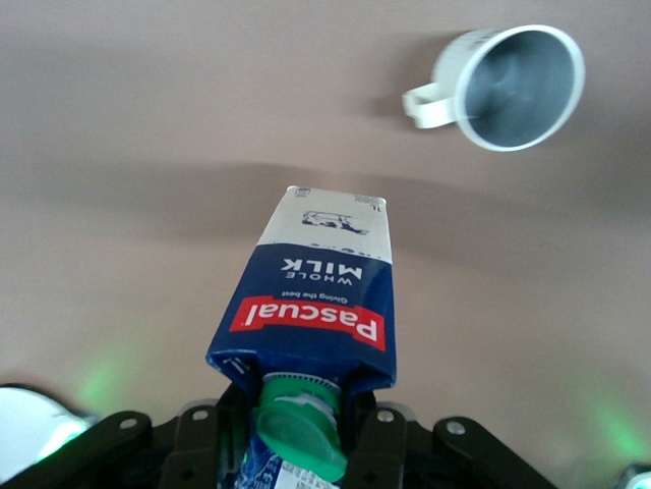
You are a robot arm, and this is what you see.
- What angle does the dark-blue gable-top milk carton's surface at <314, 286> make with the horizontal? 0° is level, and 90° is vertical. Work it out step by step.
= Normal (right, down, forward): x=0.02, y=-0.88, z=-0.48
Up: x=-0.03, y=0.48, z=-0.88
Result: 90°
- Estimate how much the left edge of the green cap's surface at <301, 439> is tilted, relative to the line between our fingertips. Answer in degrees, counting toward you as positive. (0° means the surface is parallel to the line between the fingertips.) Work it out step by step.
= Normal (right, down, forward): x=-0.30, y=0.37, z=-0.88
Line between the fingertips: x=1.00, y=-0.02, z=-0.01
Result: -17
